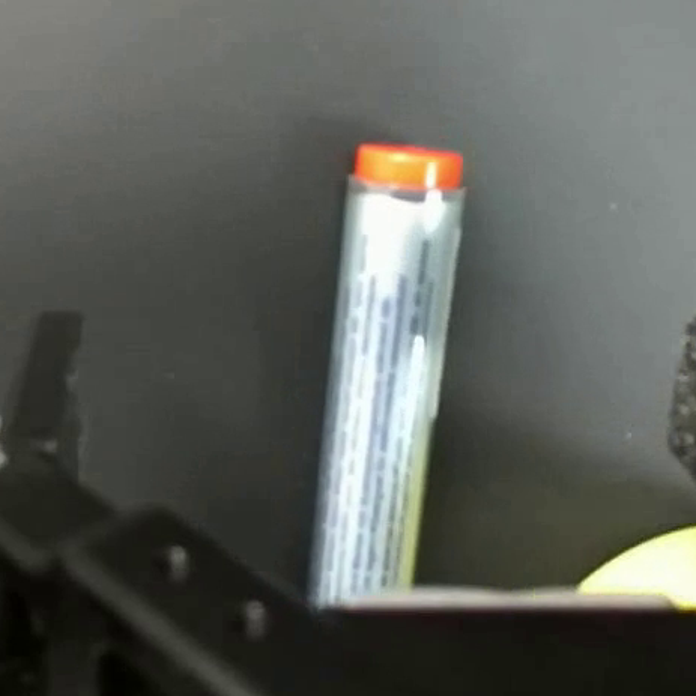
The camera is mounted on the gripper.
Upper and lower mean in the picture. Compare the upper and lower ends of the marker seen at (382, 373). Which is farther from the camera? the lower end
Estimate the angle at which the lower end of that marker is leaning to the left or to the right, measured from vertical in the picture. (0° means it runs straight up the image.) to the left by 6 degrees
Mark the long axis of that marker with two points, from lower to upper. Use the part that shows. (356, 612) and (406, 146)
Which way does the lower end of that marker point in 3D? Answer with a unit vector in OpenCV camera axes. x=-0.10, y=0.96, z=0.27
